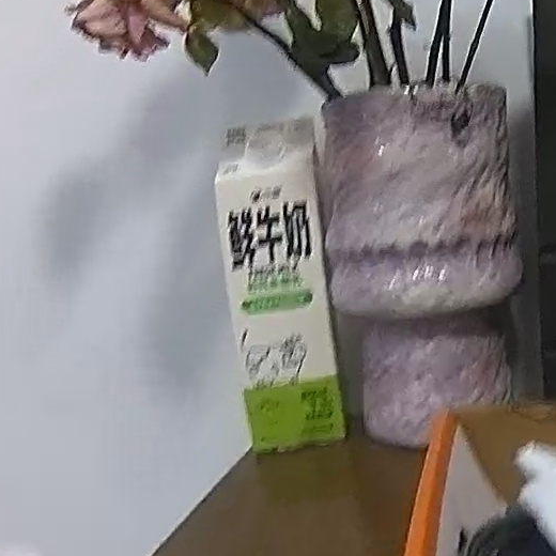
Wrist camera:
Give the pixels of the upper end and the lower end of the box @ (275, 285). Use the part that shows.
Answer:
(259, 124) and (300, 447)
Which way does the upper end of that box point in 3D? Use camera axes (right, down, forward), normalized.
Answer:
x=-0.14, y=-0.98, z=-0.10
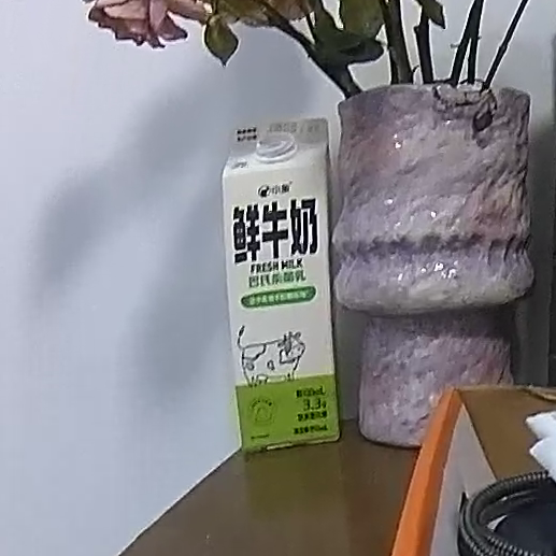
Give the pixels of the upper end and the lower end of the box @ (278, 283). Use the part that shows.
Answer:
(276, 122) and (289, 446)
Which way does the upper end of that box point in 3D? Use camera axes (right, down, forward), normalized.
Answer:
x=-0.08, y=-1.00, z=-0.04
